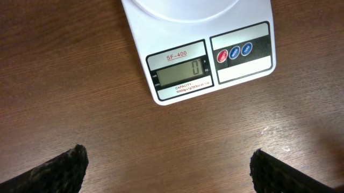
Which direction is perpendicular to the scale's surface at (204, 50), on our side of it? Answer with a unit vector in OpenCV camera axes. [0.08, 0.29, -0.95]
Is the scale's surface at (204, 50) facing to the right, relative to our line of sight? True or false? True.
